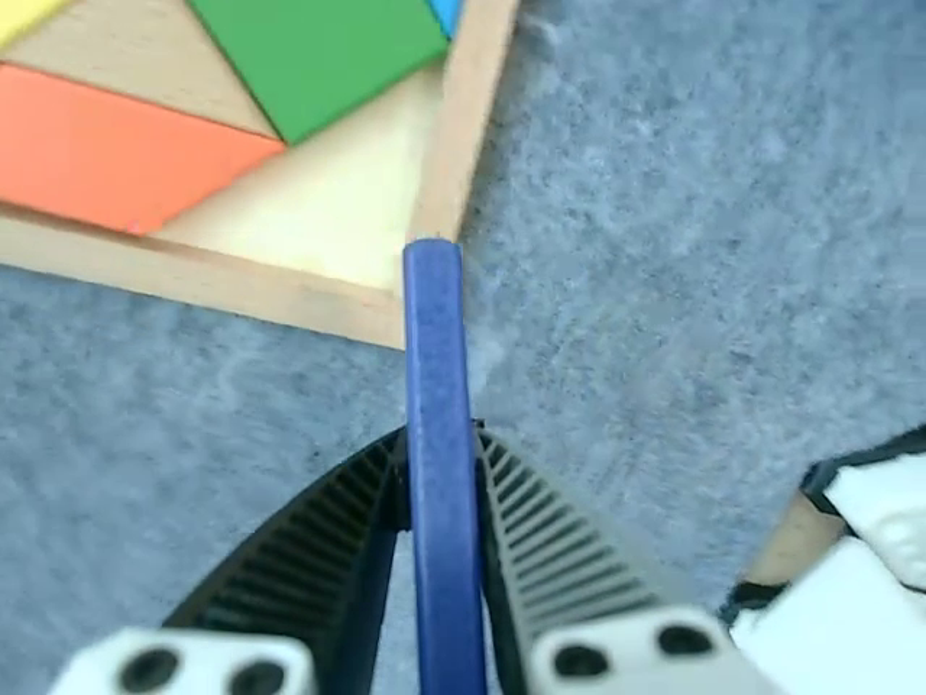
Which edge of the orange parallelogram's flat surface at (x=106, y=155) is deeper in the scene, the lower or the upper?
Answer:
the lower edge
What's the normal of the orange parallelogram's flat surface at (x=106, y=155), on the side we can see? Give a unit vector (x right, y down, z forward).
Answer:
(0.04, 0.45, -0.89)
